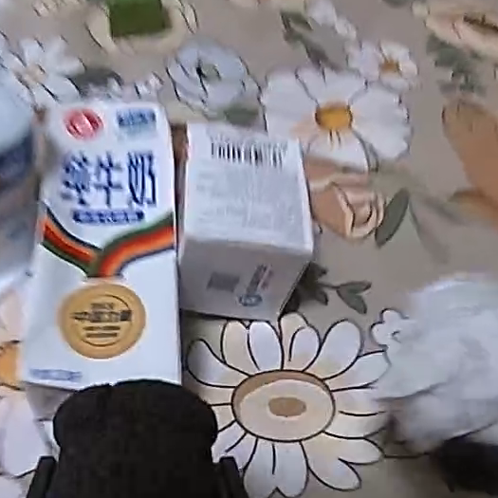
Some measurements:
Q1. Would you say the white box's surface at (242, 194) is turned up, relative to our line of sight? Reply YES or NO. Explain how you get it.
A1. Normal (right, down, forward): (0.24, -0.59, -0.77)
Result: YES

